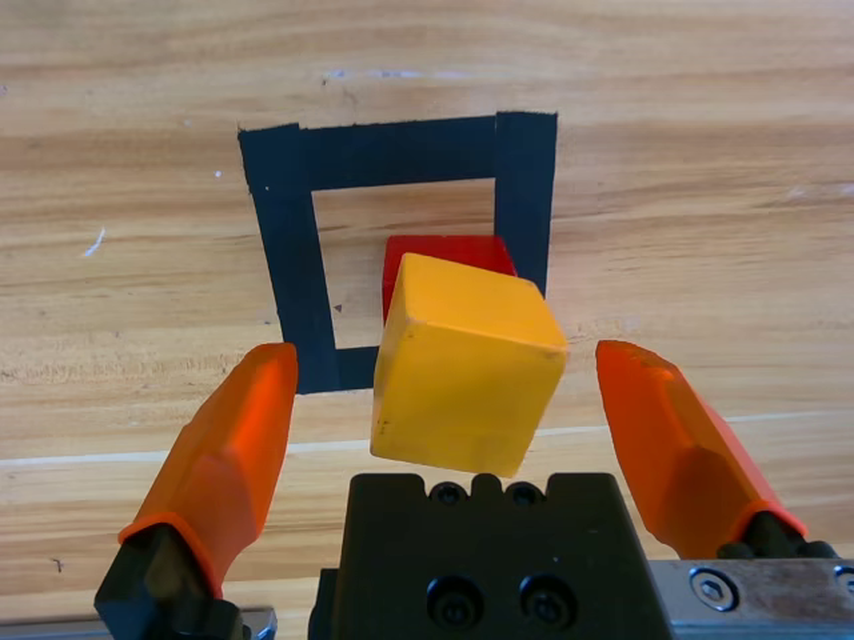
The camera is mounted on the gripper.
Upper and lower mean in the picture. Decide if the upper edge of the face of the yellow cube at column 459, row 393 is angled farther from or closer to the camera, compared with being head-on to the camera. Closer to the camera.
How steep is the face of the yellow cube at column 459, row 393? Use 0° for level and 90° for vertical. 2 degrees.
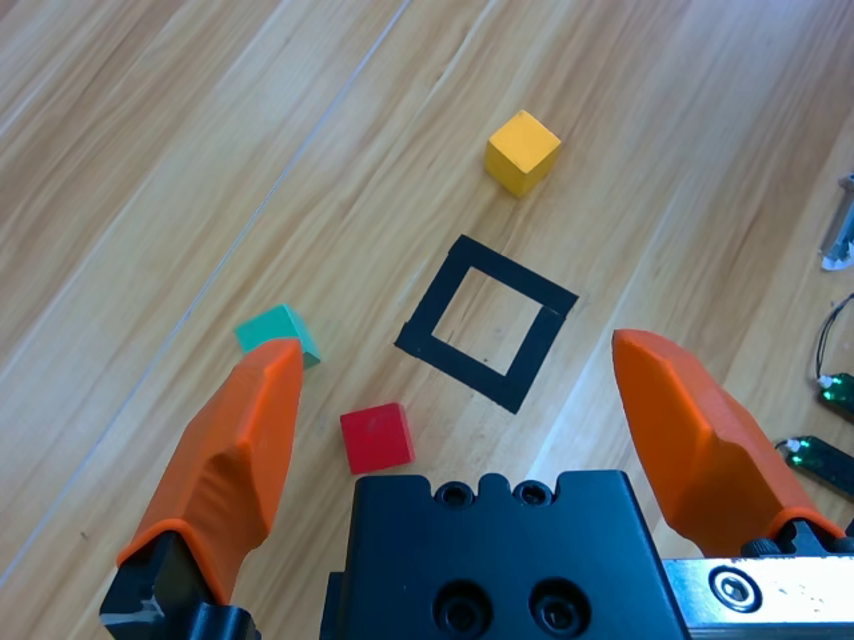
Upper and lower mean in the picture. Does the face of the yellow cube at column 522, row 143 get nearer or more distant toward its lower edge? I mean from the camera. Nearer.
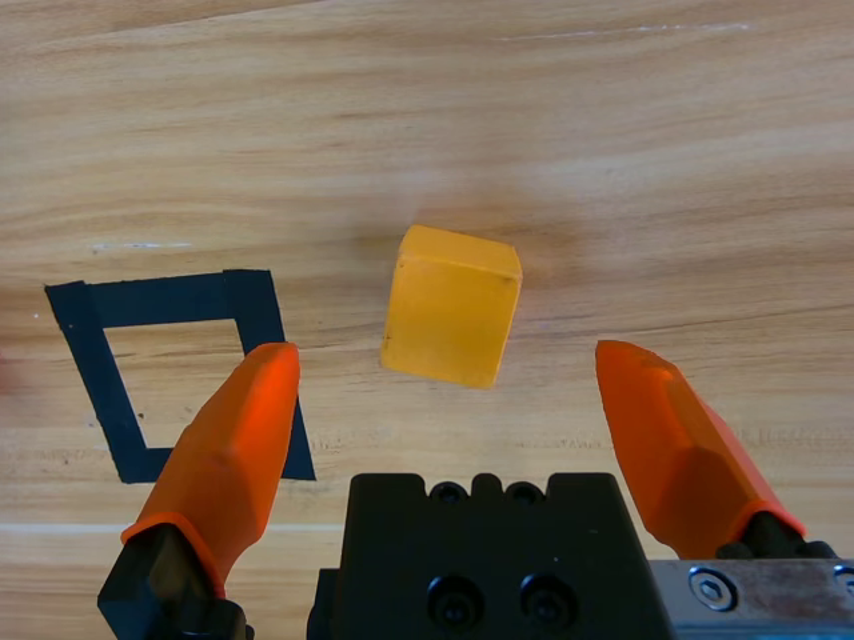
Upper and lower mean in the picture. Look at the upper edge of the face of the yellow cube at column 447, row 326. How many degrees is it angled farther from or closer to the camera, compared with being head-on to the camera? 22 degrees closer to the camera.
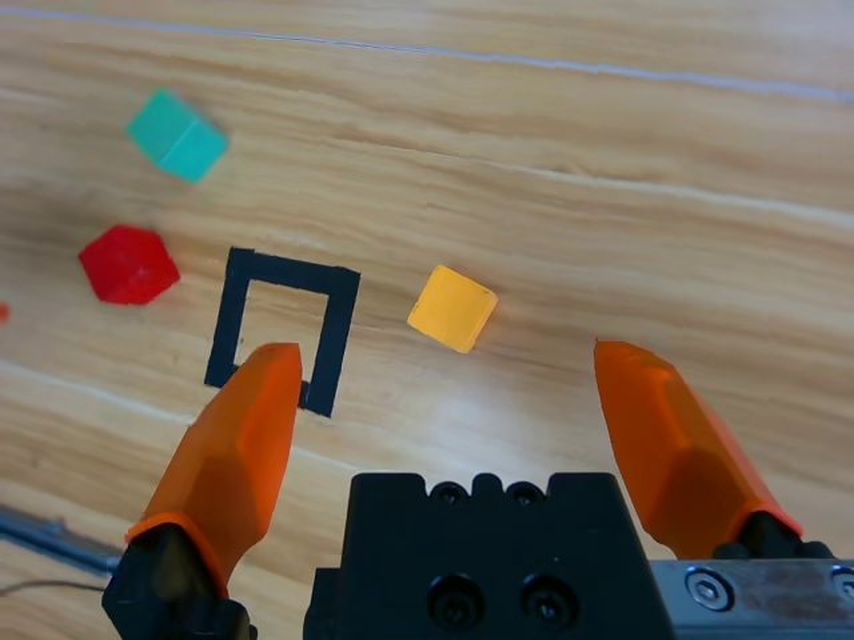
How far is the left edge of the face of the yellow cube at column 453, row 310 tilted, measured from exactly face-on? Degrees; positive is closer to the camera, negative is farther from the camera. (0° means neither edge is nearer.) -8
